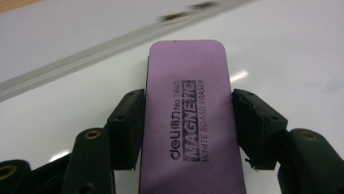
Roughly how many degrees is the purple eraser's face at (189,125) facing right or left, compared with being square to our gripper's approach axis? 2 degrees left
